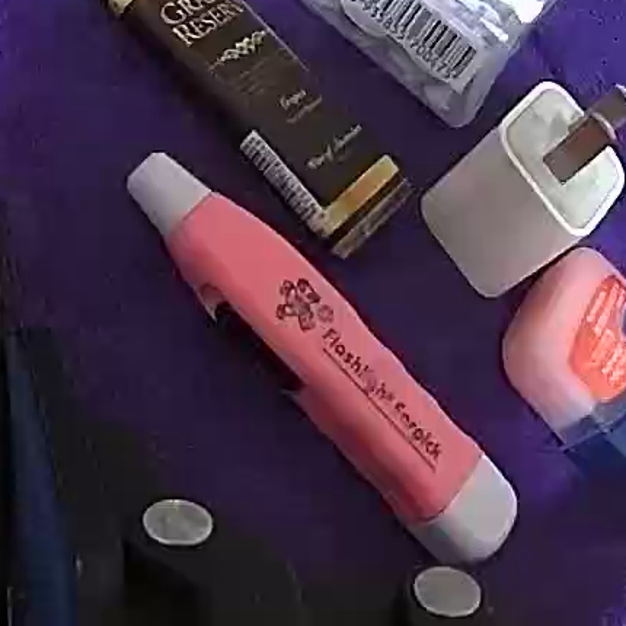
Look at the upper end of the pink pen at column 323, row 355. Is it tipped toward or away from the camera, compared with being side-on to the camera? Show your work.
Ends: upper column 141, row 163; lower column 496, row 550
Axis, lower to upper (right, down, forward): [-0.69, -0.72, -0.10]
Result: toward
